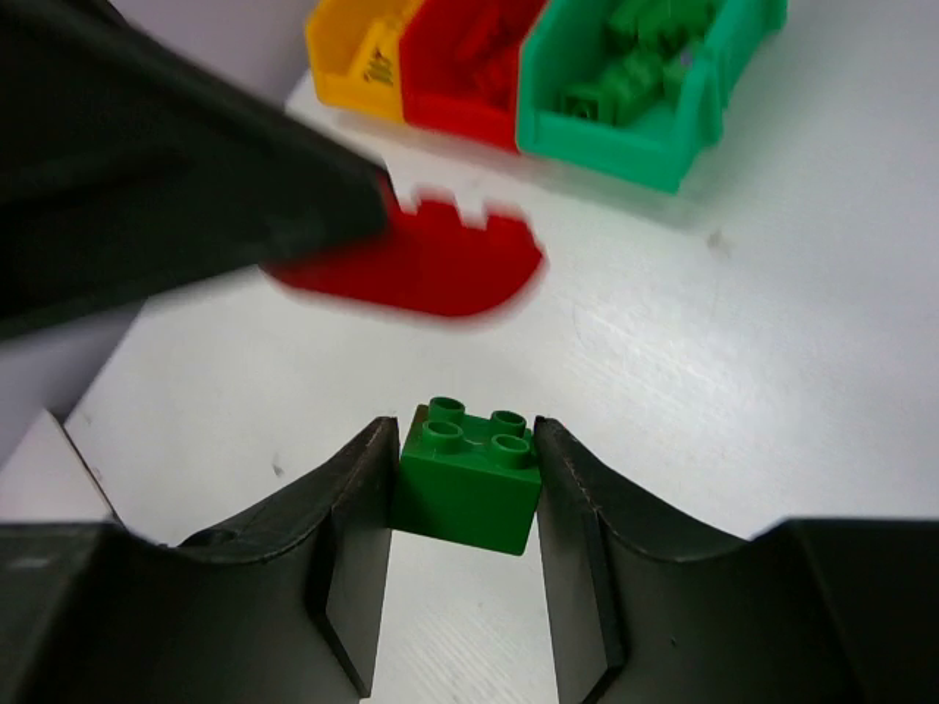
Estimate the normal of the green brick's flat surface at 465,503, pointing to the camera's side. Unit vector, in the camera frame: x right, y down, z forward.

x=-0.09, y=0.36, z=-0.93

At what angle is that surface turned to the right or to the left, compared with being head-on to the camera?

7 deg left.

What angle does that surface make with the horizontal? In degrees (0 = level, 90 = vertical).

45 deg.

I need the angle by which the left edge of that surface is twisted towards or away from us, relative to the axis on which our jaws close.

5 deg away.

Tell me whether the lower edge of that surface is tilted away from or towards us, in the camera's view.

Away.

